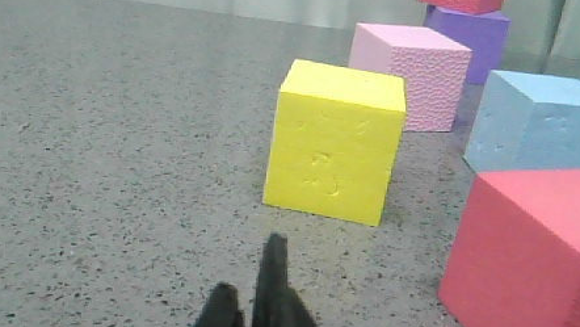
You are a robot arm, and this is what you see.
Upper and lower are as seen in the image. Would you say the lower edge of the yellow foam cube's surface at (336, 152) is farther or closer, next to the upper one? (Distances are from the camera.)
Farther.
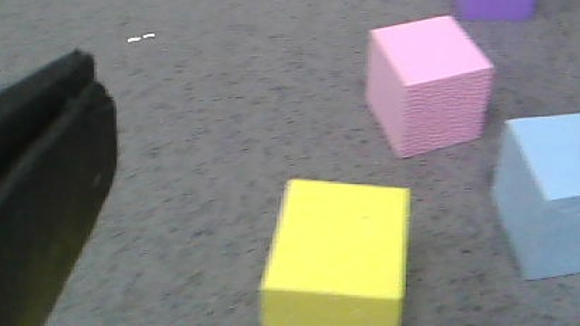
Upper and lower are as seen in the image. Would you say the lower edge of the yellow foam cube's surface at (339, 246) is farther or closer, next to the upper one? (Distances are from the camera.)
Closer.
